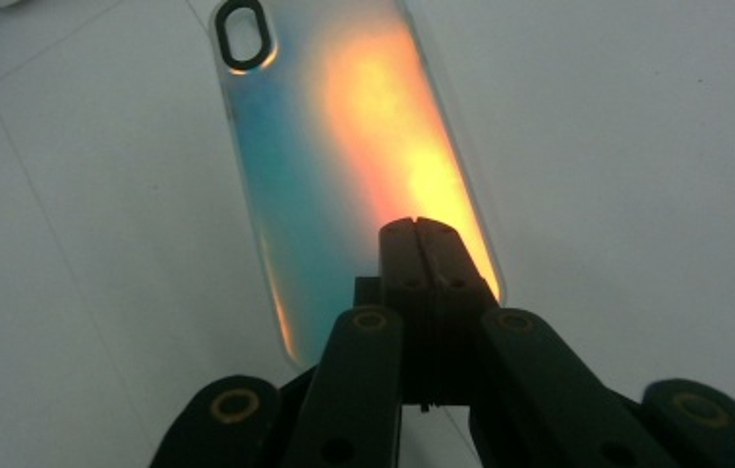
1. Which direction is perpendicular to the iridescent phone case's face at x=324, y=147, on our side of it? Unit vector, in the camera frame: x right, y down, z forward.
(-0.13, -0.18, -0.98)
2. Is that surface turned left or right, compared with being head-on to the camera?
left
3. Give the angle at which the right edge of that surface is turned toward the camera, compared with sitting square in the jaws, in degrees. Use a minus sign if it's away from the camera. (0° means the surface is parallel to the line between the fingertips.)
7
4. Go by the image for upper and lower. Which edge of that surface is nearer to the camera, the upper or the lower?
the lower edge
